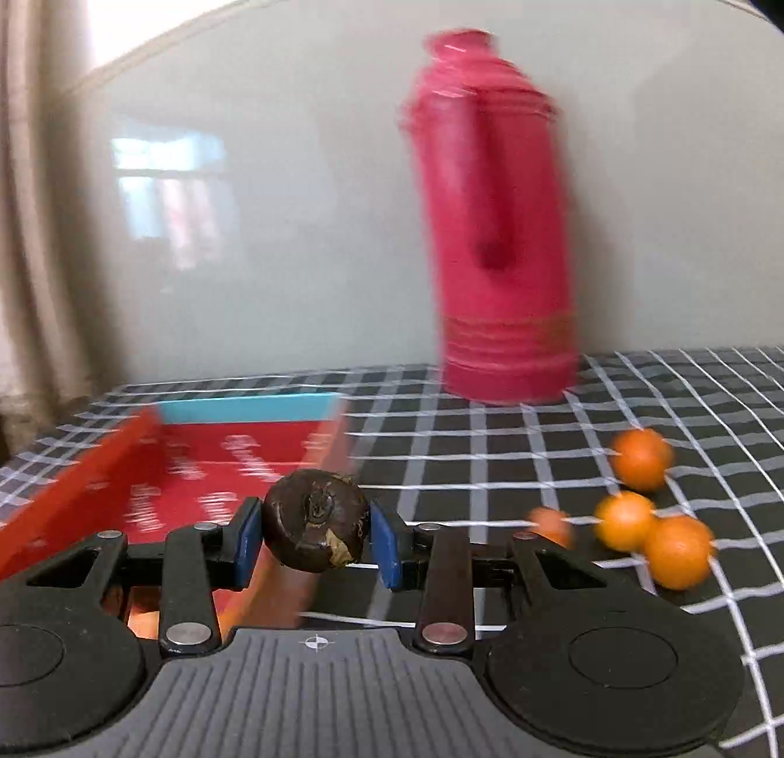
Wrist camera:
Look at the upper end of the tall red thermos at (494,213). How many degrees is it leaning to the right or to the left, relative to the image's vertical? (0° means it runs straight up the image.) Left by 7°.
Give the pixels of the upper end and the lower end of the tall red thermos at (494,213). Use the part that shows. (458,28) and (505,404)
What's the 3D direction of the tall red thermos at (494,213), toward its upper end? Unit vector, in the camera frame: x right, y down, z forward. x=-0.11, y=-0.92, z=-0.38
